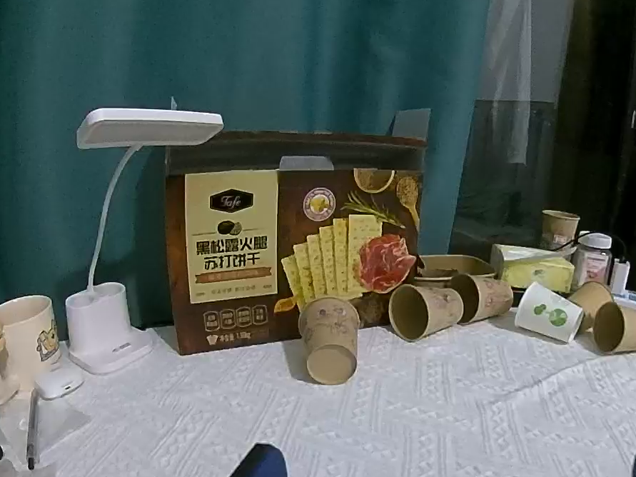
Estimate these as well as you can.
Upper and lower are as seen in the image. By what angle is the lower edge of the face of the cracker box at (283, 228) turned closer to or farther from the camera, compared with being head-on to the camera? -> Farther from the camera by 11 degrees
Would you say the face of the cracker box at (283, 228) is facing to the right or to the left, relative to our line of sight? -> To the right
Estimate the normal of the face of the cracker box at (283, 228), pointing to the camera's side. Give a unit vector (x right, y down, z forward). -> (0.30, 0.21, -0.93)
